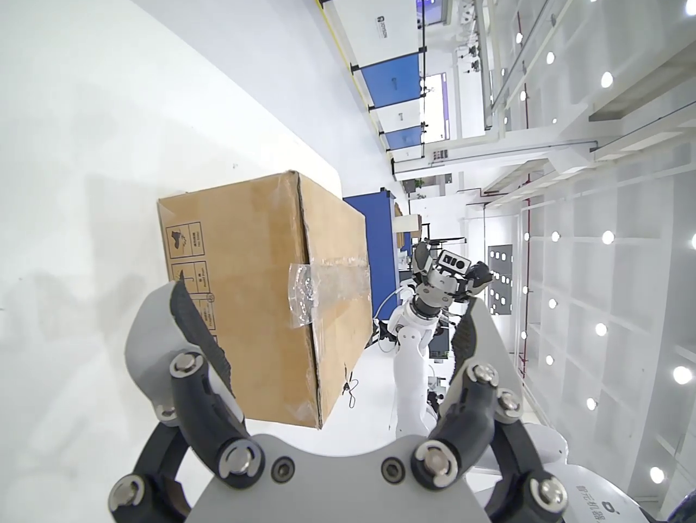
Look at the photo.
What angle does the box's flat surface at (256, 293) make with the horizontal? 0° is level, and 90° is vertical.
89°.
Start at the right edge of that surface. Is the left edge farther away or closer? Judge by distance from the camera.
Farther away.
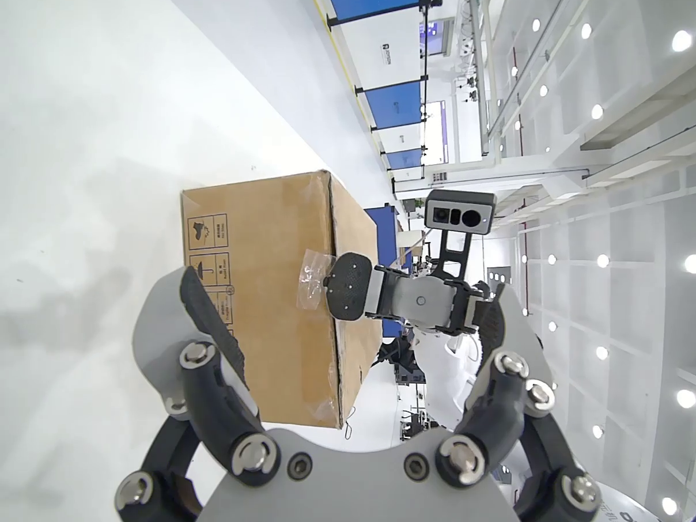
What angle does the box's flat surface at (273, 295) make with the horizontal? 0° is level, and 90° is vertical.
89°.
